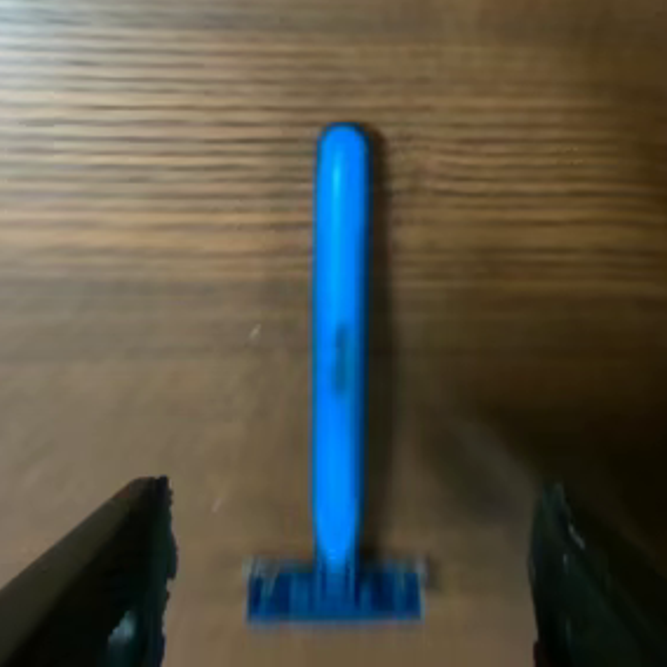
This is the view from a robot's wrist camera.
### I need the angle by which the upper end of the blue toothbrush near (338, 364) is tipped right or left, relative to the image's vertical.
1 deg right

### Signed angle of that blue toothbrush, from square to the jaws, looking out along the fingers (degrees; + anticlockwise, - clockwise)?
-1

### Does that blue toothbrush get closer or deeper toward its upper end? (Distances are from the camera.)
Closer

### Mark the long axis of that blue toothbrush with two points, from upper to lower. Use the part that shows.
(345, 125) and (332, 625)

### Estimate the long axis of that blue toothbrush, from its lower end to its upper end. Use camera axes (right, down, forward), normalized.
[0.02, -0.95, -0.32]

